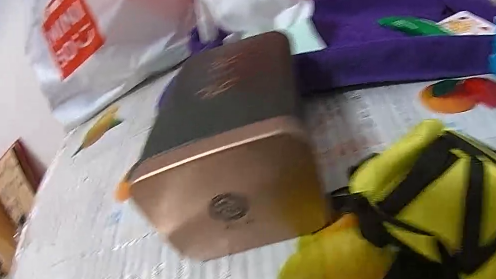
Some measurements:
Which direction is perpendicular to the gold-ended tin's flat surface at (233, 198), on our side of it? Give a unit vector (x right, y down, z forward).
(-0.01, 0.57, -0.82)
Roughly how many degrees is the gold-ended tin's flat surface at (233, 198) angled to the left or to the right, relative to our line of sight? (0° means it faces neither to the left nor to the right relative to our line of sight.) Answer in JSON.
{"direction": "left", "degrees": 1}
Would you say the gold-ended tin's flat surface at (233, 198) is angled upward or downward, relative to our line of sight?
Down
